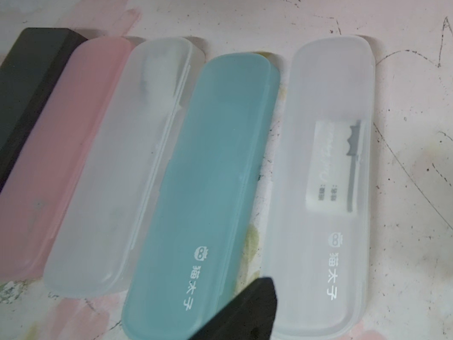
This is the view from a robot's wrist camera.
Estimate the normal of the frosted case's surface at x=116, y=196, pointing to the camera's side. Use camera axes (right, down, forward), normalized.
(-0.59, -0.26, -0.76)

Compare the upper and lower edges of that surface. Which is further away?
Upper.

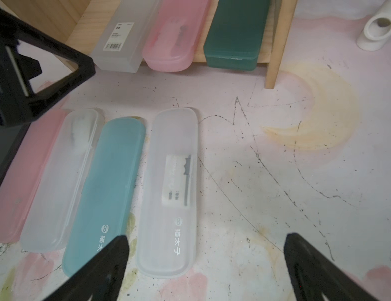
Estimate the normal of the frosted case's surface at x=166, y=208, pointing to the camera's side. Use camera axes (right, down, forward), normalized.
(-0.29, -0.39, -0.87)

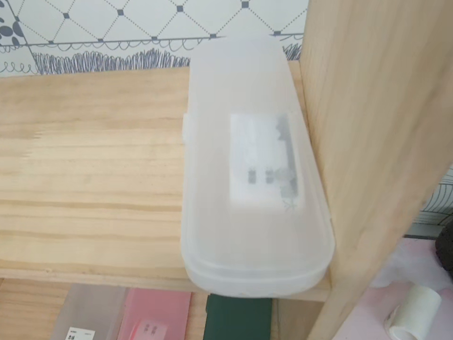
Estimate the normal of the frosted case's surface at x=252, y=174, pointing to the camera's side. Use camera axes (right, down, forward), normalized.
(-0.05, -0.72, -0.70)

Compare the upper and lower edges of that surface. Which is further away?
Upper.

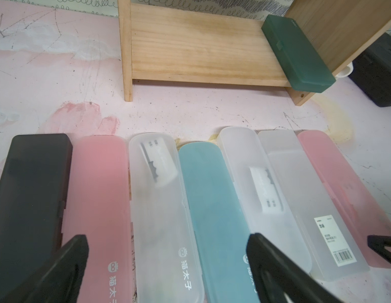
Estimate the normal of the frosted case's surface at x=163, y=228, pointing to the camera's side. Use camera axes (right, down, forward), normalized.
(0.33, -0.50, -0.80)

